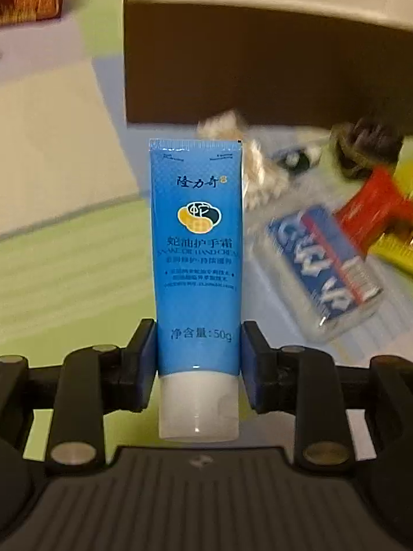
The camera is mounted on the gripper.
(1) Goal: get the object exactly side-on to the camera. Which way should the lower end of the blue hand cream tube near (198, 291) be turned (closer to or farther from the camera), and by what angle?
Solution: turn it farther from the camera by 4 degrees
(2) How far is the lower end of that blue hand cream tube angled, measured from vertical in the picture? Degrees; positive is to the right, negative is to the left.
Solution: 0
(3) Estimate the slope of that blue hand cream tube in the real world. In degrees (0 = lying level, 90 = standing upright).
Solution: 20 degrees
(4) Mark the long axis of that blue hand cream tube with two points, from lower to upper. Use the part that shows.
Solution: (197, 441) and (199, 139)
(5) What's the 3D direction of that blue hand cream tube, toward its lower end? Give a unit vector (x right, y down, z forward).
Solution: x=0.00, y=0.99, z=-0.10
